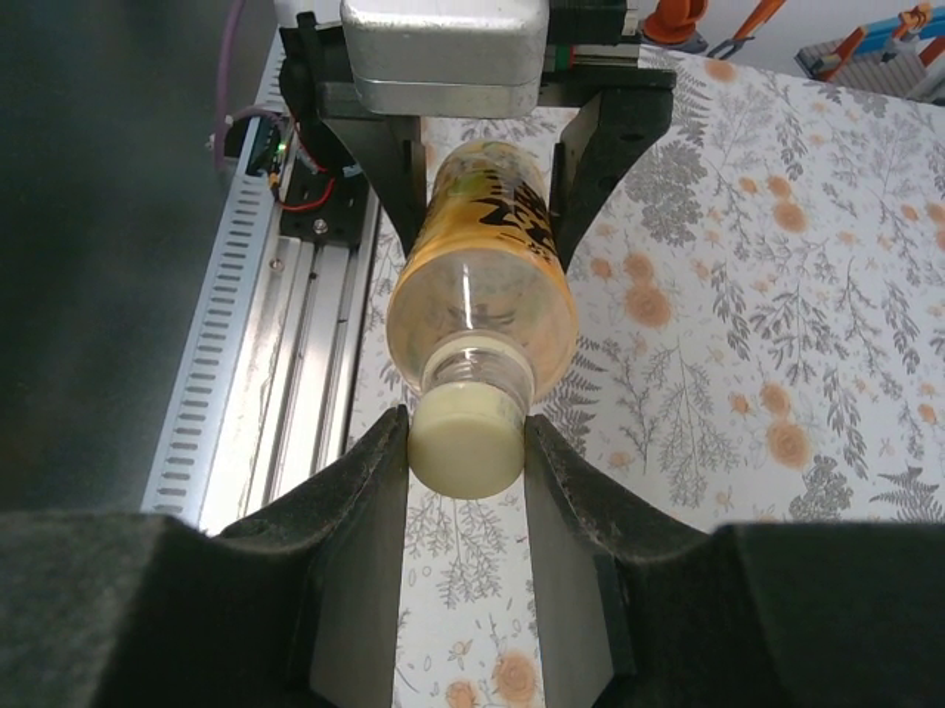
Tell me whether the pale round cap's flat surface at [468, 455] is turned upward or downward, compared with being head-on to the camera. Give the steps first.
Normal (right, down, forward): x=-0.03, y=0.51, z=-0.86
Result: downward
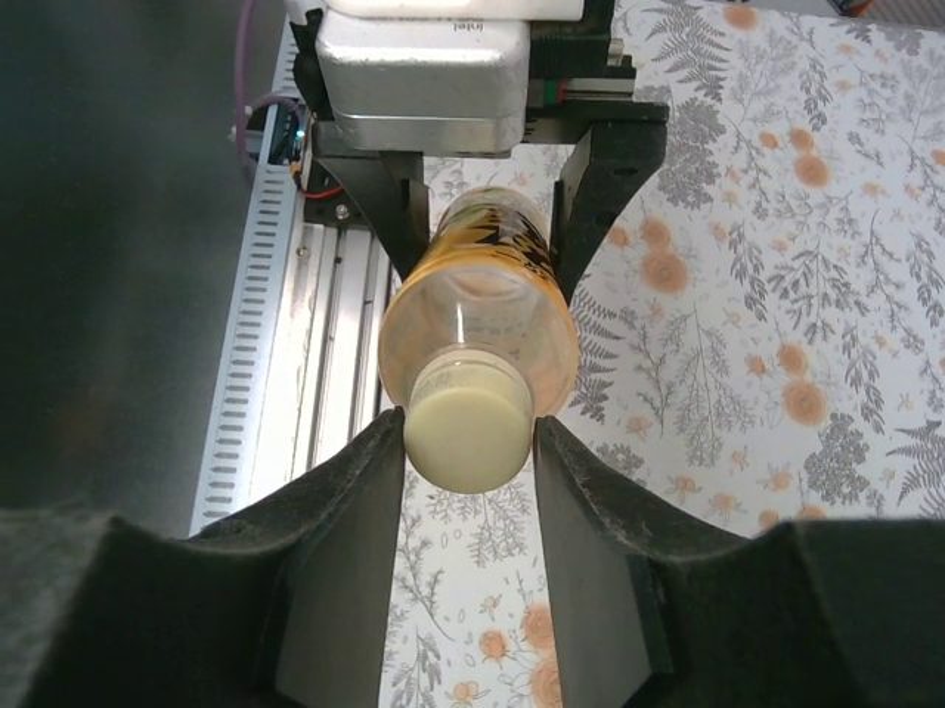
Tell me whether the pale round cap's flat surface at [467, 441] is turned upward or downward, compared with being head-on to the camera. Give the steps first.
Normal (right, down, forward): x=0.03, y=0.41, z=-0.91
Result: downward
